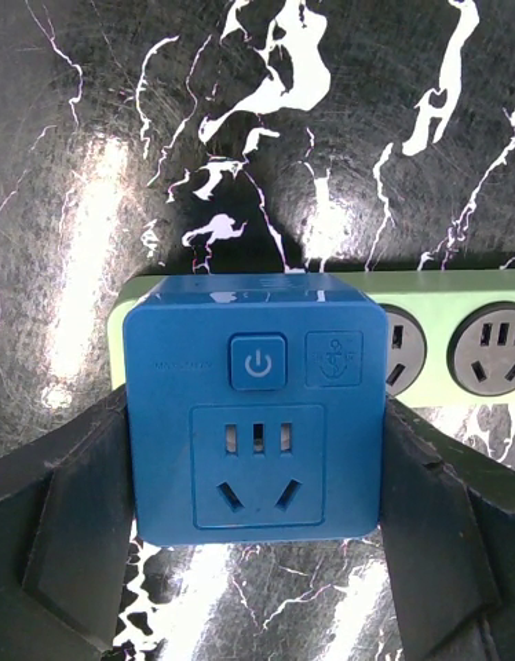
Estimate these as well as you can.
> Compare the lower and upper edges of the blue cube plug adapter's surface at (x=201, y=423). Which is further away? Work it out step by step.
Normal (right, down, forward): [0.03, 0.18, -0.98]
Result: The lower edge
